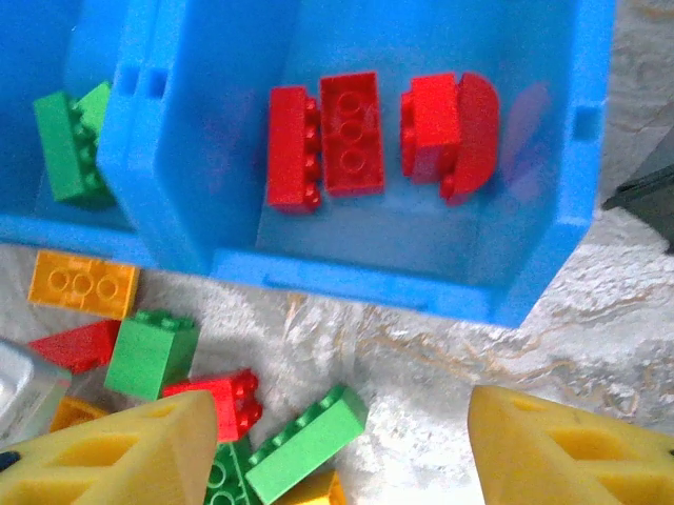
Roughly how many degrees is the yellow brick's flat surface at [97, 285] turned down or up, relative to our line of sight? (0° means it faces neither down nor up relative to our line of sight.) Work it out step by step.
Normal (right, down, forward): x=-0.18, y=-0.07, z=-0.98
Result: 0°
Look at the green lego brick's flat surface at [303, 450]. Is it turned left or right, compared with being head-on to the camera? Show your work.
Normal (right, down, forward): x=-0.14, y=-0.08, z=-0.99
Result: Left
